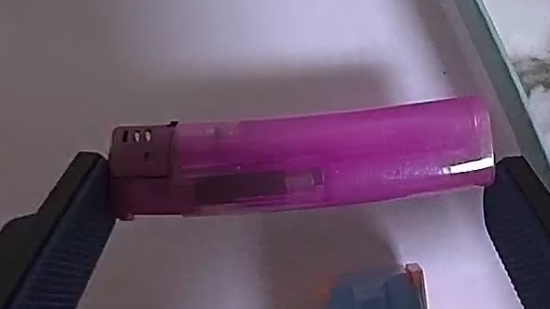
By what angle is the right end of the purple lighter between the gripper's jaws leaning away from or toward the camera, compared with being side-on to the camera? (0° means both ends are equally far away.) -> 2 degrees toward
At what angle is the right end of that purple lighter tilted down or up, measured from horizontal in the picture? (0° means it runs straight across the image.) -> 6 degrees up
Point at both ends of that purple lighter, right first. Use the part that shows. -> (492,136) and (109,179)
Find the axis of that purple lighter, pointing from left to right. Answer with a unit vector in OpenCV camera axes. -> x=0.99, y=-0.11, z=-0.07
